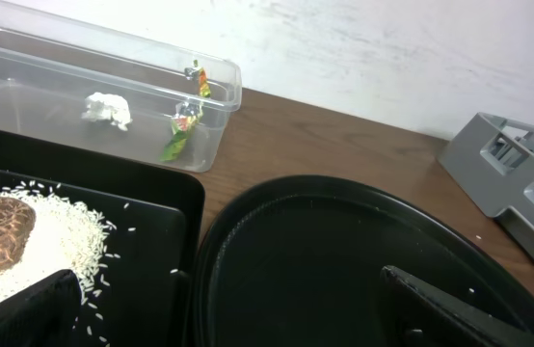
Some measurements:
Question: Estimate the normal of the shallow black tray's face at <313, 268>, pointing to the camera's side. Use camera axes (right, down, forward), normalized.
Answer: x=0.32, y=-0.75, z=-0.58

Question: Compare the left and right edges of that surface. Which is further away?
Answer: Right.

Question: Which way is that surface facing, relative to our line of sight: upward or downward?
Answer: Up.

